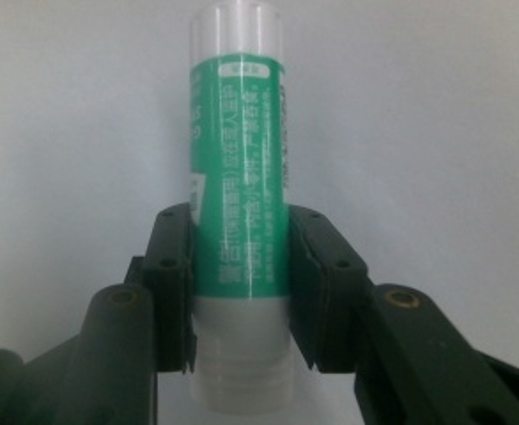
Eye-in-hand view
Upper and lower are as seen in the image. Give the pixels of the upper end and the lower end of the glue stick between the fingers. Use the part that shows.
240,0 and 239,413
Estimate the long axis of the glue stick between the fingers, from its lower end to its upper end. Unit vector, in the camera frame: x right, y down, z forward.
x=0.01, y=-1.00, z=-0.08
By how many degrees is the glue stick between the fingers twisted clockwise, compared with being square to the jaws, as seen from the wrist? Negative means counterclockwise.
-1
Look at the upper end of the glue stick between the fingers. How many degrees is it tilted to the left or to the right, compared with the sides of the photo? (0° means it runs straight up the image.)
0°
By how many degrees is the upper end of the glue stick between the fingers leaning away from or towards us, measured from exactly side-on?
Towards by 5°
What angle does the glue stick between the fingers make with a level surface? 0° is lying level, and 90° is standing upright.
15°
